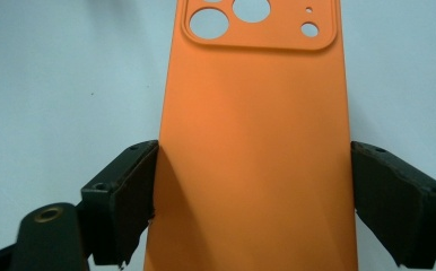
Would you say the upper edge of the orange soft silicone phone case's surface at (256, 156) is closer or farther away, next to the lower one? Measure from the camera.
farther away
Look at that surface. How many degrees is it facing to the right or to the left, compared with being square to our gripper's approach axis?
1° left
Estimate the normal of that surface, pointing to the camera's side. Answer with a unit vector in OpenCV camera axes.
x=-0.05, y=-0.23, z=-0.97
